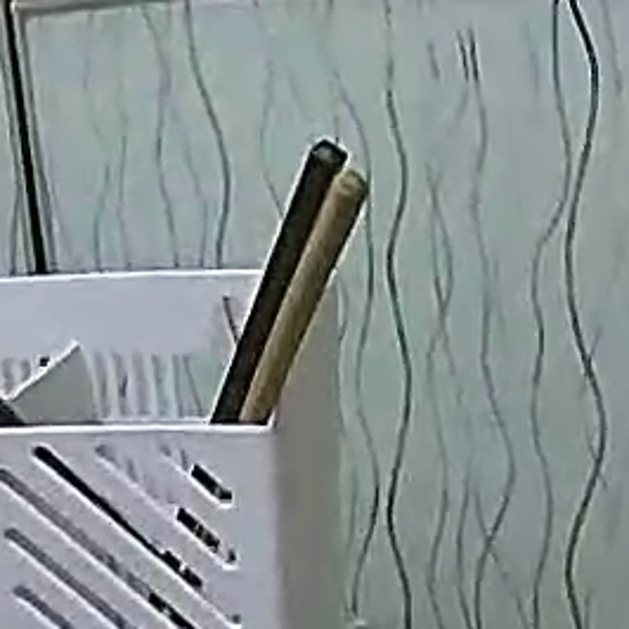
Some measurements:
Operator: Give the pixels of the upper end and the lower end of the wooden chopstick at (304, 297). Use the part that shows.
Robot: (357, 169) and (251, 424)
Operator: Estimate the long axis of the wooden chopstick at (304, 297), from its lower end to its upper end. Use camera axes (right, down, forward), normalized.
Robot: x=0.28, y=-0.66, z=-0.70
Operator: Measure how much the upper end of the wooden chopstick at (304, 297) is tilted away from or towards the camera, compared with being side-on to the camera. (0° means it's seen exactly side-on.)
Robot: 44° towards
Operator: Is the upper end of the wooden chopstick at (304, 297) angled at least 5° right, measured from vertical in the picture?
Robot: yes
